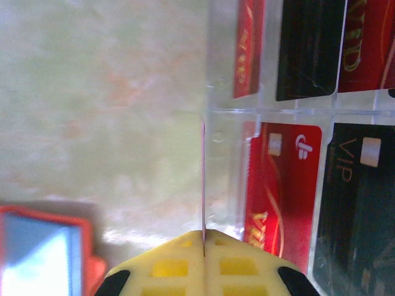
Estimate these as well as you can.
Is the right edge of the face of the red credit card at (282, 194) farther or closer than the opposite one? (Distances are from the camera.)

Closer.

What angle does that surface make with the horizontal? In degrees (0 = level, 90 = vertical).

58°.

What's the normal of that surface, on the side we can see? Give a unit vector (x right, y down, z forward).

(-0.90, 0.04, -0.44)

